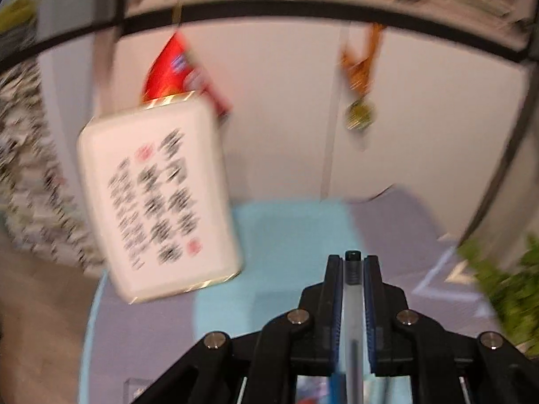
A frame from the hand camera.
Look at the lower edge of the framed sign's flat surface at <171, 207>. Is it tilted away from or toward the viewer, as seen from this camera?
Away
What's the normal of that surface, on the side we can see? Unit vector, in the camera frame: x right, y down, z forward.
x=0.24, y=0.19, z=-0.95
